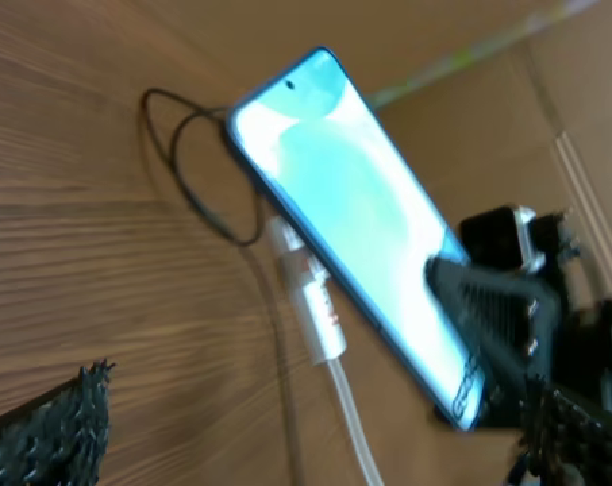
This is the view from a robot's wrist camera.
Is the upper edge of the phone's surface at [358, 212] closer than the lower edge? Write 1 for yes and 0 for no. 0
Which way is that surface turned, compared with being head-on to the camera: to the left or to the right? right
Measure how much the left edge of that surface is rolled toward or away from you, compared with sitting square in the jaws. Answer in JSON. {"direction": "toward", "degrees": 39}
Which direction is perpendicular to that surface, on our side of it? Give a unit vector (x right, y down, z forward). x=0.61, y=-0.23, z=-0.76
